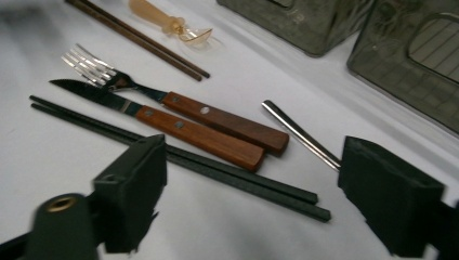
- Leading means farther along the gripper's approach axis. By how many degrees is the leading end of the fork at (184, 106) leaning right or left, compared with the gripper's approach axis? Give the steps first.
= Ends: left (61, 58); right (286, 146)
Axis, right to left (right, down, forward): x=-0.86, y=-0.34, z=0.38
Fingers: x=-0.01, y=-0.31, z=0.95
Result: 61° left
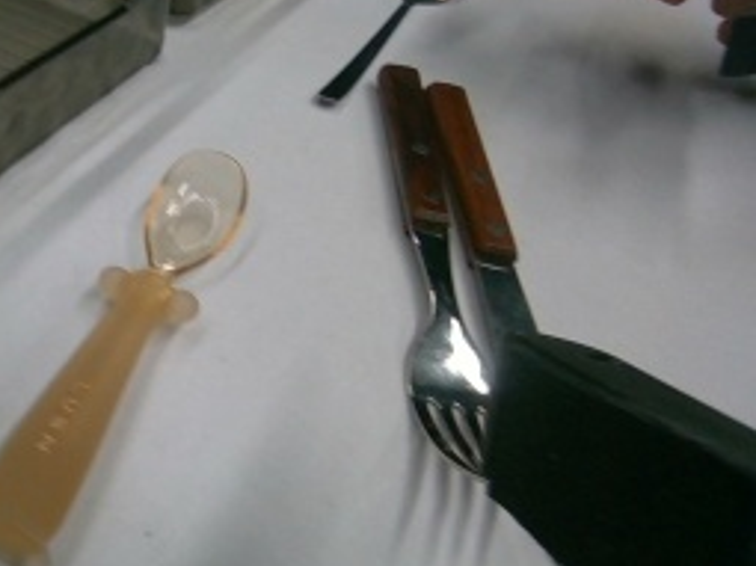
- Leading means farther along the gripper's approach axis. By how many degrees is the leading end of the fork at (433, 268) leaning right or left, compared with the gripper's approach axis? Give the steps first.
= Ends: upper (401, 62); lower (464, 475)
Axis, lower to upper (right, down, forward): x=-0.06, y=-0.76, z=0.65
Fingers: x=-0.35, y=-0.26, z=0.90
Result: 12° right
